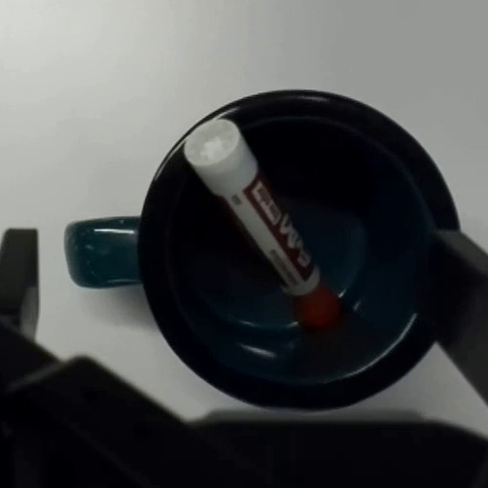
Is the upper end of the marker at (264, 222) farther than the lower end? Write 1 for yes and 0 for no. 0
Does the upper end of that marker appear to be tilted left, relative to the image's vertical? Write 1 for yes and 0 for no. 1
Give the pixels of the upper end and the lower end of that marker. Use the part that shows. (200, 125) and (332, 325)
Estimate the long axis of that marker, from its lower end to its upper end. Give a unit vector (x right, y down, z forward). x=-0.36, y=-0.51, z=-0.78
